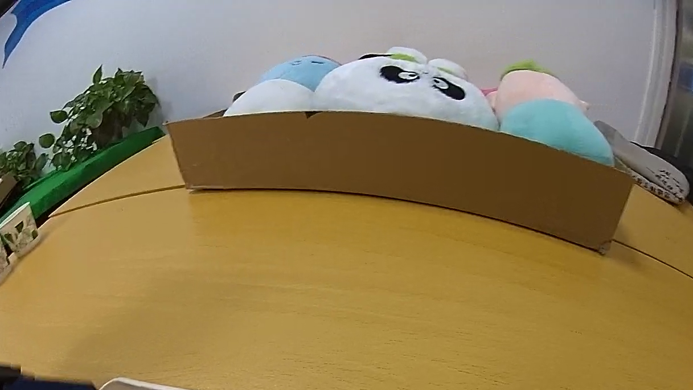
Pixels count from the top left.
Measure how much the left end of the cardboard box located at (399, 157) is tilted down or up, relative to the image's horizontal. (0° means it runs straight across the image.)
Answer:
up by 8°
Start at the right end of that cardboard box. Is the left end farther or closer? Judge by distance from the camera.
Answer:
farther
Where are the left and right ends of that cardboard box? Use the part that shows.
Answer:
(167, 160) and (622, 222)
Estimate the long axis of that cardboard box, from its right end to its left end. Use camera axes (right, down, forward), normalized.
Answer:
x=-0.94, y=-0.12, z=0.32
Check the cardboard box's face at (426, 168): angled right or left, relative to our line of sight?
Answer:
left
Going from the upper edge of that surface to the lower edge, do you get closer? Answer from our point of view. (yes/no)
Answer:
no
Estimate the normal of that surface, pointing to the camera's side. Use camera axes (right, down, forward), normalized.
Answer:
x=-0.33, y=0.44, z=-0.84
